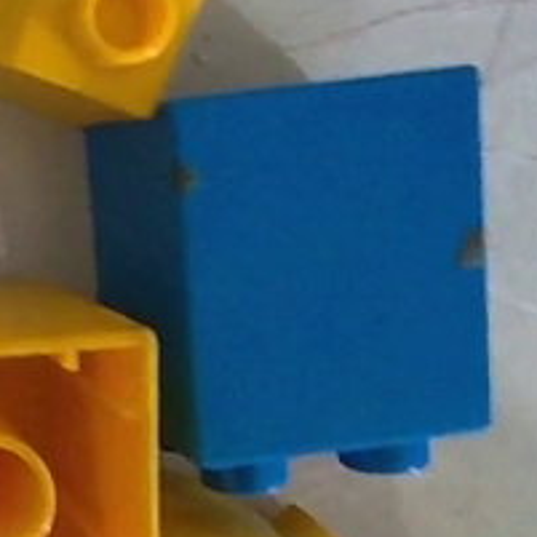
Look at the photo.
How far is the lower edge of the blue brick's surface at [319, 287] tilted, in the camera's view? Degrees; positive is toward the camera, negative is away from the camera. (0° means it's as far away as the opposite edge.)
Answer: -8
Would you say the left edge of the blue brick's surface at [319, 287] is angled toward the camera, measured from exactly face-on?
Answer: yes
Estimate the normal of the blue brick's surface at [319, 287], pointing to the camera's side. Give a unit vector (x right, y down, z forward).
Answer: (0.41, 0.10, -0.91)
